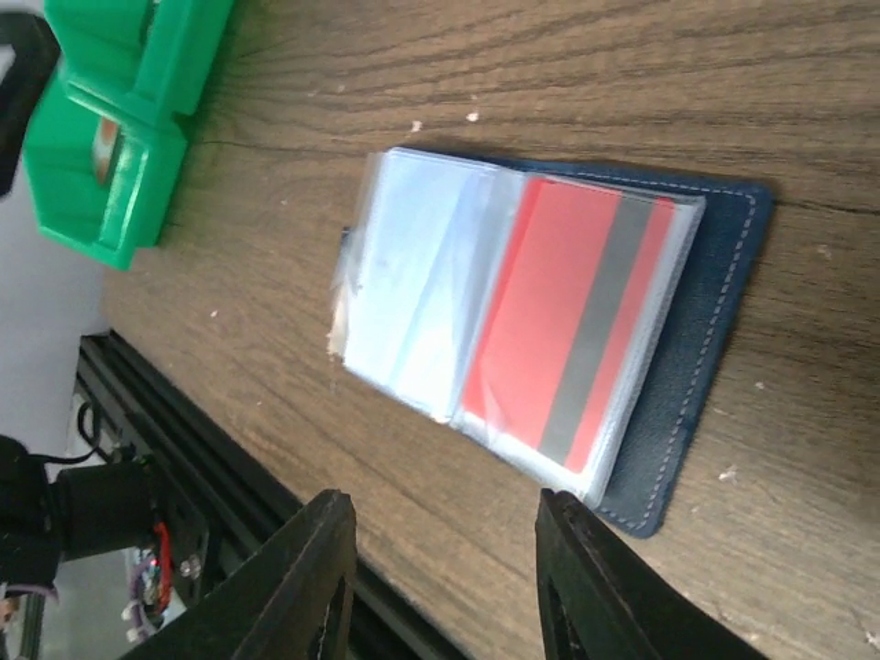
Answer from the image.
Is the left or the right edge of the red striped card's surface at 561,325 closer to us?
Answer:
Right
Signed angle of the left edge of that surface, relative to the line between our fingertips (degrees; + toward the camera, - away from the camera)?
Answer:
-42
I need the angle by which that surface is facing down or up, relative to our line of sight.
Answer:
Up by 4°
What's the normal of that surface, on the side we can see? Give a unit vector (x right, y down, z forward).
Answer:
(-0.67, -0.05, -0.74)
